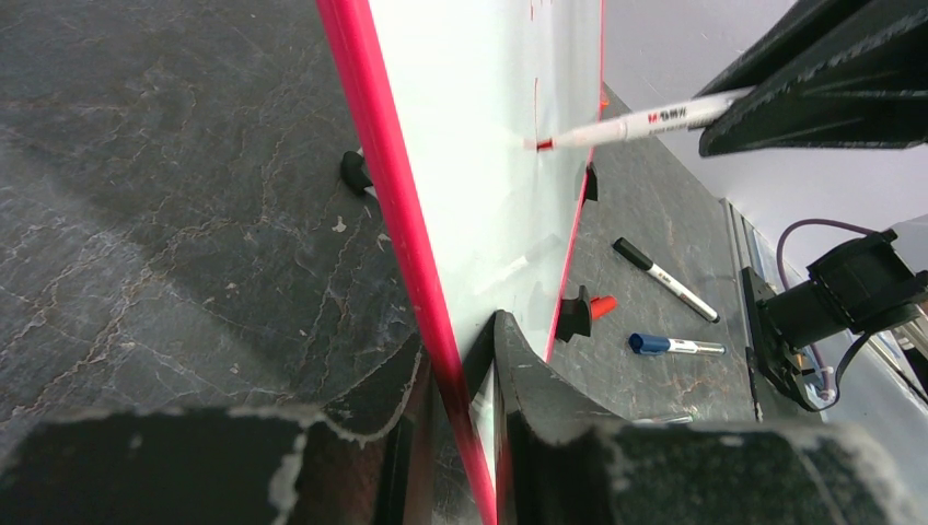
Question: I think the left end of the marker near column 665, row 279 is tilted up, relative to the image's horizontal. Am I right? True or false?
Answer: true

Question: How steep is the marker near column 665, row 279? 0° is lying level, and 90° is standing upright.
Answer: 1°

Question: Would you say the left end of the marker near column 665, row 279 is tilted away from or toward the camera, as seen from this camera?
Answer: toward the camera

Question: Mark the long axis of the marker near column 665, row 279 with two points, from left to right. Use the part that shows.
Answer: column 616, row 241 and column 719, row 321

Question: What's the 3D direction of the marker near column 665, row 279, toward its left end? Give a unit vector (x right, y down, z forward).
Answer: [-0.80, -0.53, -0.29]

